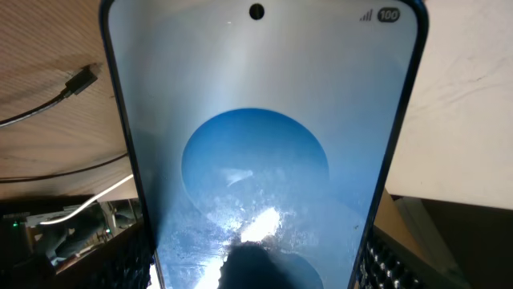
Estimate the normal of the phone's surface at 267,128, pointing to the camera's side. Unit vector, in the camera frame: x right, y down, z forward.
(-0.08, 0.42, -0.90)

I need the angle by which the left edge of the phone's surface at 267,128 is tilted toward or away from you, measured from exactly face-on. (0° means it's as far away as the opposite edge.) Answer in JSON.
{"direction": "away", "degrees": 2}

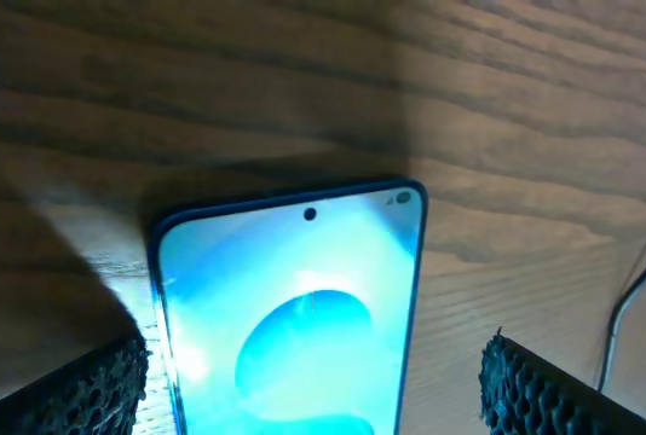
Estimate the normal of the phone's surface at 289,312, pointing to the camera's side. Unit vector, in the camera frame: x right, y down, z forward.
(0.46, 0.35, -0.82)

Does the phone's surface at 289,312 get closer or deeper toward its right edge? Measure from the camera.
Deeper.

